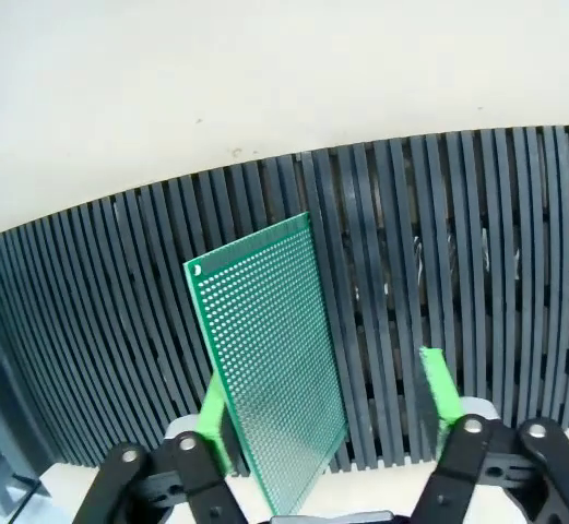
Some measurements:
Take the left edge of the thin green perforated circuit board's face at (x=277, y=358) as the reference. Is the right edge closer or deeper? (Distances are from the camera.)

deeper

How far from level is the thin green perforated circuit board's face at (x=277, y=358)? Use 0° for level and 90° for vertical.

69 deg

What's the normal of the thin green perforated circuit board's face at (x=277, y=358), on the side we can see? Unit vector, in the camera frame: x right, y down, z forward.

x=0.84, y=-0.04, z=-0.55

